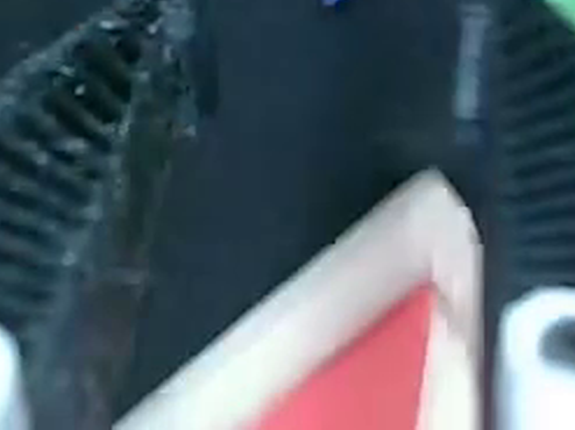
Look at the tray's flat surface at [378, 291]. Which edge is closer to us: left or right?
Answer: the left edge
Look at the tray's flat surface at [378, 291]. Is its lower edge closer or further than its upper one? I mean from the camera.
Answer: further
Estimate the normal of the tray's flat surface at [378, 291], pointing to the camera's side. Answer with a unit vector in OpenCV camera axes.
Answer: x=0.09, y=0.30, z=-0.95
